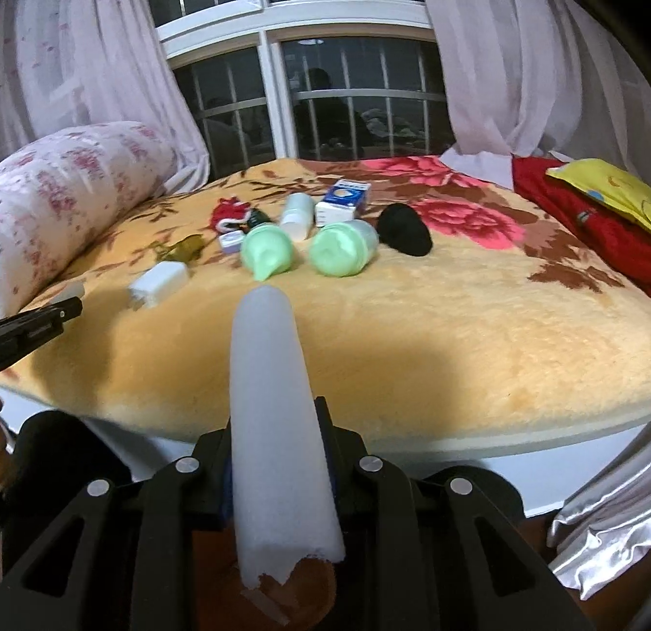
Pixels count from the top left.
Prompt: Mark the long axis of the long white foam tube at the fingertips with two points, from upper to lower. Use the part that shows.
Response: (260, 285) and (294, 586)

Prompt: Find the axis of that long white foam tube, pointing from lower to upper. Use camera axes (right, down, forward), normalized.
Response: x=-0.22, y=-0.53, z=0.82

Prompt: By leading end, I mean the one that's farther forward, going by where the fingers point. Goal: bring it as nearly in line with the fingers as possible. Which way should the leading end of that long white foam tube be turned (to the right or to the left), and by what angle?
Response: Turn it right by 6 degrees.

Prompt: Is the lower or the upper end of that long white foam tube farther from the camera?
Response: Upper.

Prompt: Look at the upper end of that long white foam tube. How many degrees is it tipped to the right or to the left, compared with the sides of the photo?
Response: Left by 6 degrees.

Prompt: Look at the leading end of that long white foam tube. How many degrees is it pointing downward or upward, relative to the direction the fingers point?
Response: Up by 21 degrees.

